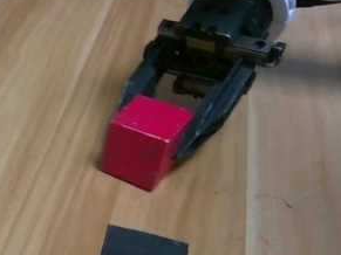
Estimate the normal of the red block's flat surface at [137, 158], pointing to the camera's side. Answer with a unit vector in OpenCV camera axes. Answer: (-0.38, 0.39, -0.84)
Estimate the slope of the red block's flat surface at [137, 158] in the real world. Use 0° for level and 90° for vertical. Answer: 88 degrees
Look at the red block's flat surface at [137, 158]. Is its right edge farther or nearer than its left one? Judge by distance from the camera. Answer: Nearer
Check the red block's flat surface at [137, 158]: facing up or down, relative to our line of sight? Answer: Down
